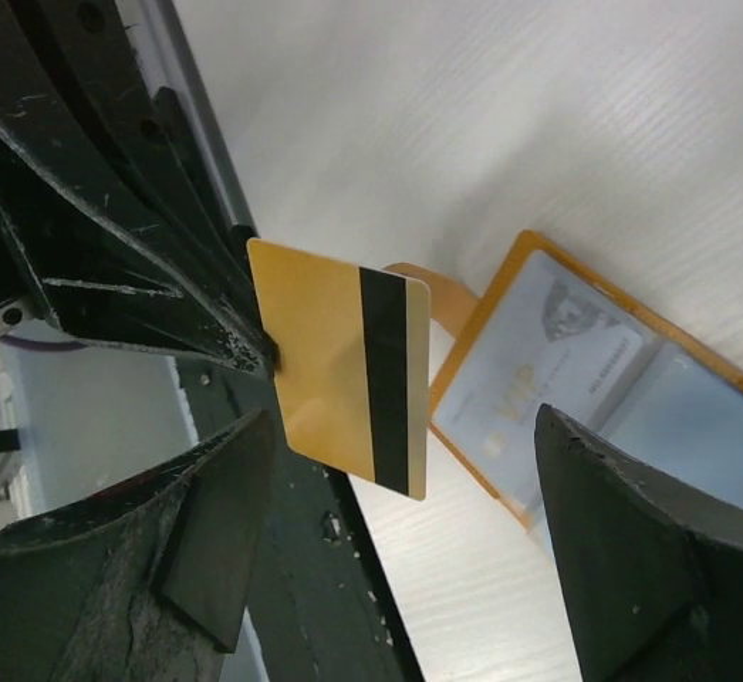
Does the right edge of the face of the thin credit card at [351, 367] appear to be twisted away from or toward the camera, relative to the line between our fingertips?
toward
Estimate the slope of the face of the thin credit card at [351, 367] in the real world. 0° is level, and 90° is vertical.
34°
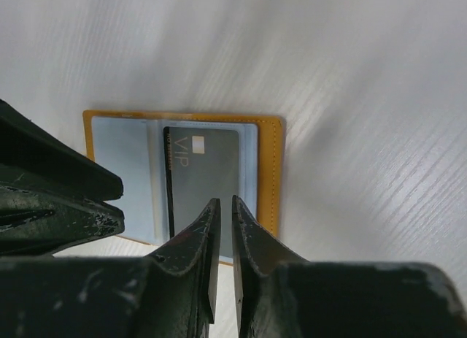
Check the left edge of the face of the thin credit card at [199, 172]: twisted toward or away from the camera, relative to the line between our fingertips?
away
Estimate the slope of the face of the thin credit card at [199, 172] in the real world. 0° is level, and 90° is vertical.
1°
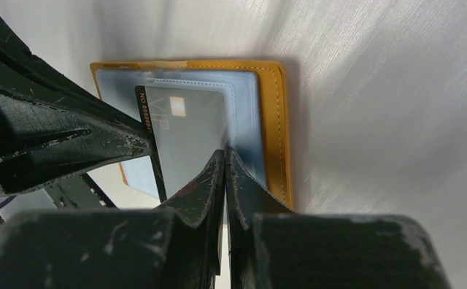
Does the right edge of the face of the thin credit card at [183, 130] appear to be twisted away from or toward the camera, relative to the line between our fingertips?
toward
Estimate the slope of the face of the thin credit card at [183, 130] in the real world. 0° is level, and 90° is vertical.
6°
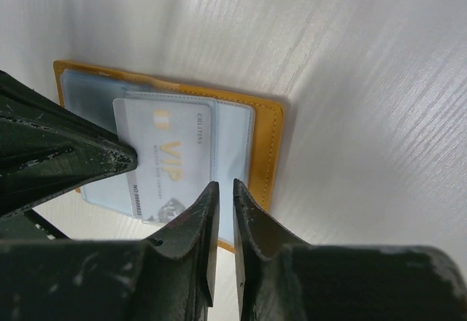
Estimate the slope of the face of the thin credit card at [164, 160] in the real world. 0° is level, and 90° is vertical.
5°
